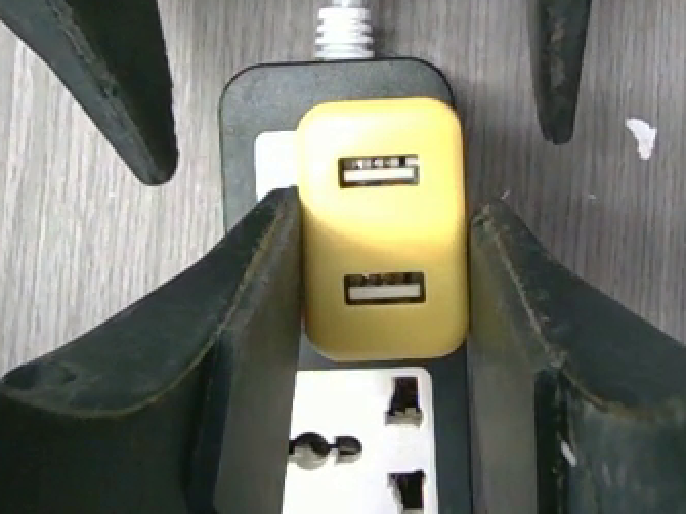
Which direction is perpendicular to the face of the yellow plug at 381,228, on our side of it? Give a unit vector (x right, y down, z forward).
x=-0.11, y=0.11, z=-0.99
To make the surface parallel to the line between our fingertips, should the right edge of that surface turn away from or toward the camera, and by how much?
Turn it 3° away from the camera
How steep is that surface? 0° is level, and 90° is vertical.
2°
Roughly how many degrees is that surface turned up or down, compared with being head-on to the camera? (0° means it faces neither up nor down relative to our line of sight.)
5° down
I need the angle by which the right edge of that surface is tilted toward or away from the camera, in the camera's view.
4° toward the camera
